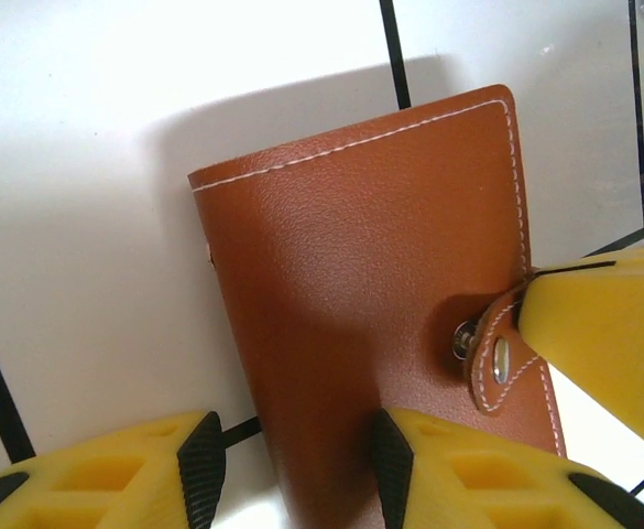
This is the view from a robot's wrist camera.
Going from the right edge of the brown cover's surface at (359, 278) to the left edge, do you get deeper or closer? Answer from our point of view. closer
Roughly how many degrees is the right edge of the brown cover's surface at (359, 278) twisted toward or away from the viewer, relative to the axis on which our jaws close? away by 23°
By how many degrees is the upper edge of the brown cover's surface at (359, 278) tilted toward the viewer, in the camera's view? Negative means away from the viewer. 12
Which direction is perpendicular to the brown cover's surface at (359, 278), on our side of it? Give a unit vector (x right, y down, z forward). [0.45, 0.15, -0.88]
